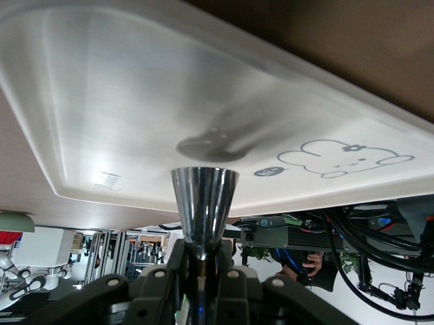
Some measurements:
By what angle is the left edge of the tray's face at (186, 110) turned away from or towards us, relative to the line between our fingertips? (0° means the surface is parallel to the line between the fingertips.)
5 degrees away
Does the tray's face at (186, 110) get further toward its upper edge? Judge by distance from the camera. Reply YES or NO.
NO
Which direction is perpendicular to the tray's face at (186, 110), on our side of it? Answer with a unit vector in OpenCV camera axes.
(-0.06, 0.95, -0.30)
